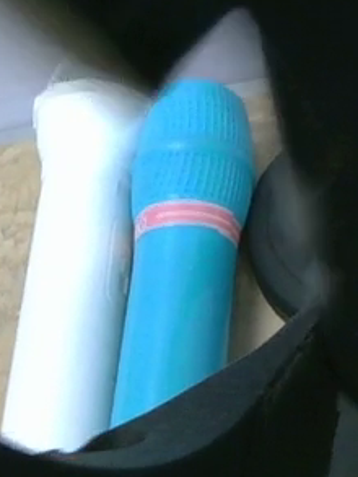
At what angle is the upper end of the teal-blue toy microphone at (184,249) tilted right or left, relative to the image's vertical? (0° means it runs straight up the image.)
7 degrees right

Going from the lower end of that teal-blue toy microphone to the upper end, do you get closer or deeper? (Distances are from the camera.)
deeper

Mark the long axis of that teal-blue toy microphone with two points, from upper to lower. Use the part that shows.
(203,81) and (164,426)

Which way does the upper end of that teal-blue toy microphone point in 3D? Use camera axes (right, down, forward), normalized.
x=0.09, y=-0.89, z=0.44

